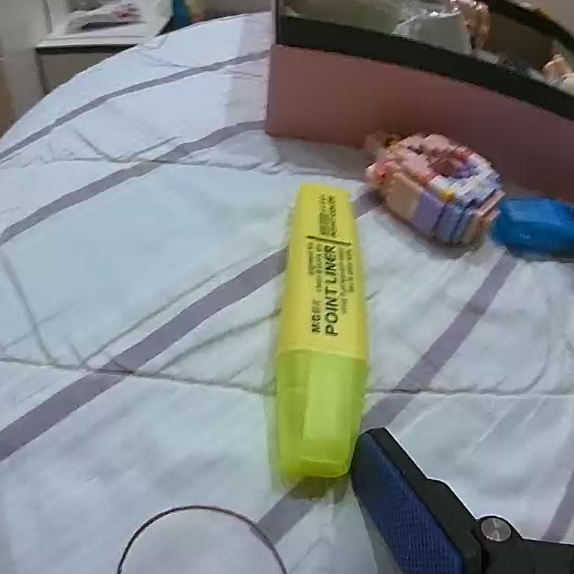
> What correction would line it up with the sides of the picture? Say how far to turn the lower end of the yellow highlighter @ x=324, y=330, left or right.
turn it right by 1°
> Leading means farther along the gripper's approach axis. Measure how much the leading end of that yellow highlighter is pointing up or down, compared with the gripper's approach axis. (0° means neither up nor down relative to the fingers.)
up by 38°
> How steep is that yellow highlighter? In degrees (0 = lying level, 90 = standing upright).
1°
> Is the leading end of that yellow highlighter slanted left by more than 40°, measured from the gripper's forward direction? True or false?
false
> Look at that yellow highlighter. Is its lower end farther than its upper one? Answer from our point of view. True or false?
false
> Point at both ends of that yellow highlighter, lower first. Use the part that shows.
x=315, y=477 and x=321, y=183
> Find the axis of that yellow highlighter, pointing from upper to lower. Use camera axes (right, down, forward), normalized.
(-0.05, 0.76, -0.65)
